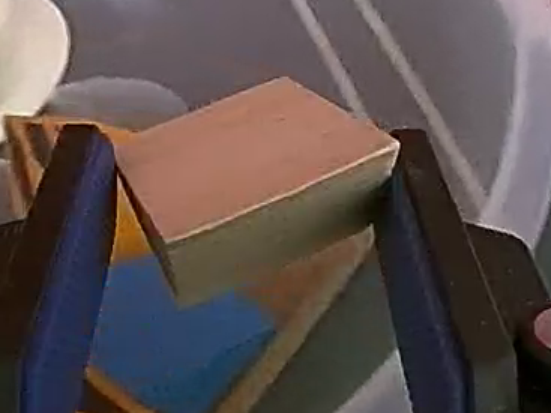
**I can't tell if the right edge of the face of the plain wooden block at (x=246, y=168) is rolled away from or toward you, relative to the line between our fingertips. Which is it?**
toward

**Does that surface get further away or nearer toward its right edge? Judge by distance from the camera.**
nearer

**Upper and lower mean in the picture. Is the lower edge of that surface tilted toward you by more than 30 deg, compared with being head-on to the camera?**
yes

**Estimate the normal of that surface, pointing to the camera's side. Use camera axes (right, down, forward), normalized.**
[-0.18, -0.74, -0.64]

